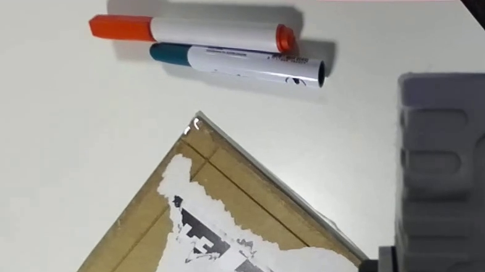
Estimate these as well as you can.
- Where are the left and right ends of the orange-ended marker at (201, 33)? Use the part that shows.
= (89, 25) and (296, 39)
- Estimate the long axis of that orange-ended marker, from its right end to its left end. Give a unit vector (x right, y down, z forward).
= [-0.90, -0.06, 0.44]
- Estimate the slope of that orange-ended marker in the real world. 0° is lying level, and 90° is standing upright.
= 0 degrees
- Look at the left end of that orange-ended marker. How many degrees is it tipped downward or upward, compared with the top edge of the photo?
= 4 degrees upward
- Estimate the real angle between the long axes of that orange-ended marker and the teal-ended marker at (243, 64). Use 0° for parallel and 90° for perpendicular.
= 3 degrees
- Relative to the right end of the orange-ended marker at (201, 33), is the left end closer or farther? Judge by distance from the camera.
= Farther
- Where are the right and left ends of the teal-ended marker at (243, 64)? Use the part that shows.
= (325, 75) and (149, 51)
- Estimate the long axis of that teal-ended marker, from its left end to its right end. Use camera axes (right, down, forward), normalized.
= [0.88, 0.12, -0.45]
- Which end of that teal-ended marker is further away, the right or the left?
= The left end
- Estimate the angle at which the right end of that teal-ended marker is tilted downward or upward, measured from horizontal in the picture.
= 8 degrees downward
